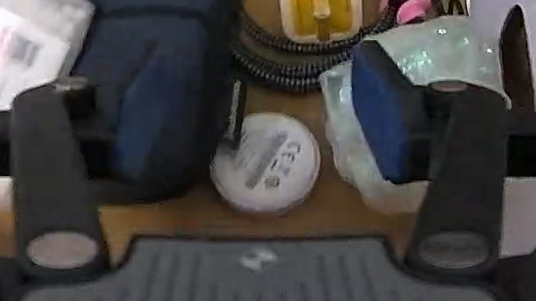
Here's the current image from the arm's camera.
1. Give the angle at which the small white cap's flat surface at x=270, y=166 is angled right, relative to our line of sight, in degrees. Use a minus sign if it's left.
-3
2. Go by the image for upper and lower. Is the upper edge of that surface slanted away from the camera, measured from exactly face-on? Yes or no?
Yes.
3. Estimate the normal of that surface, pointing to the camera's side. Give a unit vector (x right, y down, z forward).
x=-0.05, y=-0.43, z=-0.90
